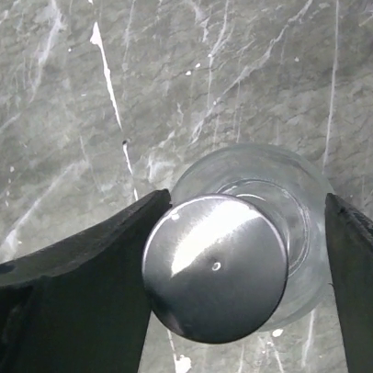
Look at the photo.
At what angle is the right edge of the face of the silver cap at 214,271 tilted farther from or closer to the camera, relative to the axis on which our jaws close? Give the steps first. Normal (right, down, forward): [-0.22, -0.06, -0.97]
Line between the fingertips: [0.98, 0.02, -0.19]
Result: 2 deg closer
